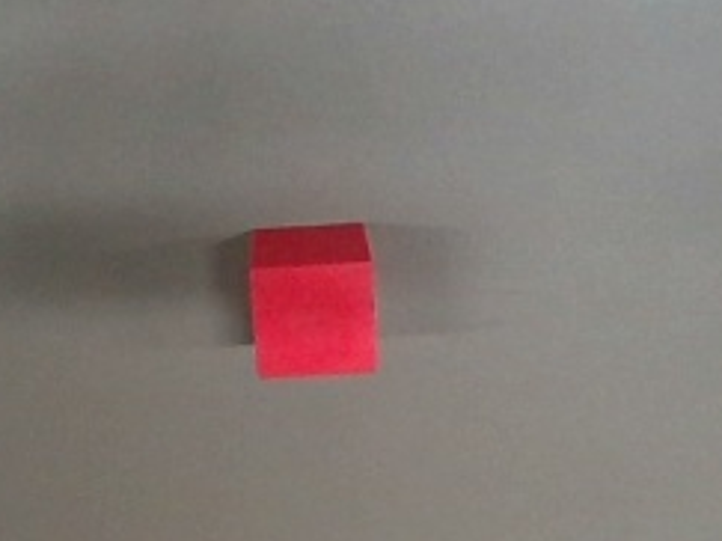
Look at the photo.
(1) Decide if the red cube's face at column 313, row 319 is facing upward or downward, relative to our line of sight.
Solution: downward
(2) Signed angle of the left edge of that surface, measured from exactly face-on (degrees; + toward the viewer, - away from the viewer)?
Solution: 2
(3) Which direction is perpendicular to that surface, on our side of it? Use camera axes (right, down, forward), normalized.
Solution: (0.07, 0.31, -0.95)
